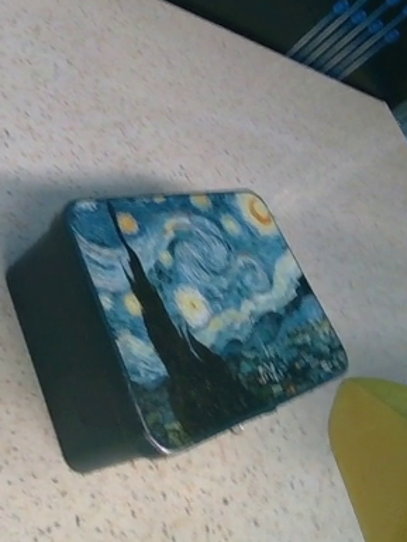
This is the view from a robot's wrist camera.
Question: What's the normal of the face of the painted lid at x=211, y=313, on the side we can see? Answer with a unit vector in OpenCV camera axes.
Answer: [0.67, -0.42, -0.62]

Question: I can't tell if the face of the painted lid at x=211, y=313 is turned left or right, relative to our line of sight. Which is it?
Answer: Right.

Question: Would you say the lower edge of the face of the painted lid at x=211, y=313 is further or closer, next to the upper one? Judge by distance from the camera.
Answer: Closer.

